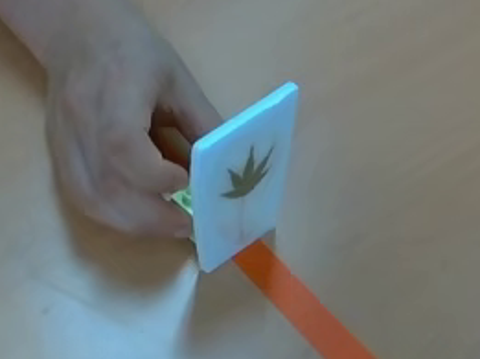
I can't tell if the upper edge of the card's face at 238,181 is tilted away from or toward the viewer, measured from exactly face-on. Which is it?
toward

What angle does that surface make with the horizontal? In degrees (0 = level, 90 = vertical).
84°

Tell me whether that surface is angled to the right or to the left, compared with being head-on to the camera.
right

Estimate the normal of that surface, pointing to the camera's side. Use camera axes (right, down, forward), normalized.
(0.68, 0.57, -0.46)

